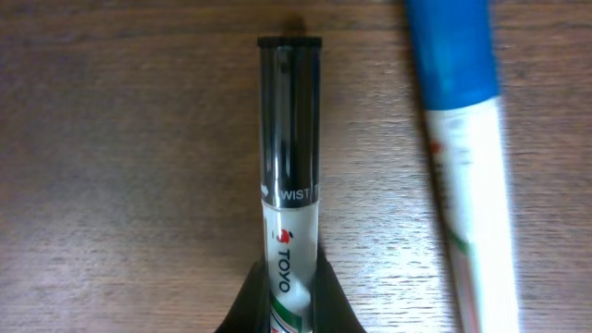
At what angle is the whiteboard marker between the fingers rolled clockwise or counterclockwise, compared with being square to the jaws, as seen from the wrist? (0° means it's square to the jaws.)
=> Counterclockwise by 1 deg.
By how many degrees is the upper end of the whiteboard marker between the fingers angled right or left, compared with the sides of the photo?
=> Left by 1 deg.
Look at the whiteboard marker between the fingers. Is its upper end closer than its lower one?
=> Yes.
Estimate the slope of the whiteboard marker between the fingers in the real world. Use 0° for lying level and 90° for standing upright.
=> 7 deg.
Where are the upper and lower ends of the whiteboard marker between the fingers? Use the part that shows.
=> (287, 36) and (290, 332)
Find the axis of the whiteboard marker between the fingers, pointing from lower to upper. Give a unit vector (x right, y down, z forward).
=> x=-0.01, y=-0.97, z=-0.24
